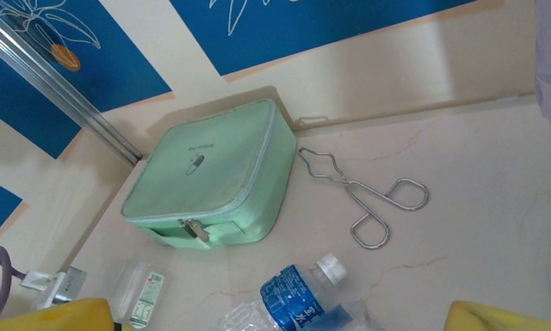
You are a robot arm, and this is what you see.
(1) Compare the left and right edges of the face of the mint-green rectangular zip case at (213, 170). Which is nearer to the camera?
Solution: the right edge
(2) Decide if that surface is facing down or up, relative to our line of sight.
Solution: up
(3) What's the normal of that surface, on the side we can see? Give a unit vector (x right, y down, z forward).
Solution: [-0.46, -0.64, -0.61]
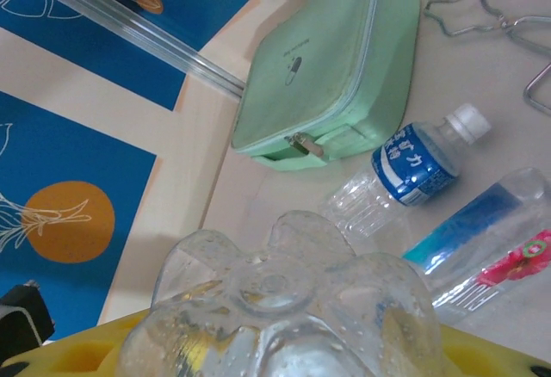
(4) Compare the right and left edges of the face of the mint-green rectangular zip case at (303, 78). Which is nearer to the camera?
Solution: the right edge
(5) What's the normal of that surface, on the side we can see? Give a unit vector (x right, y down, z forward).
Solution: [-0.79, -0.34, -0.51]
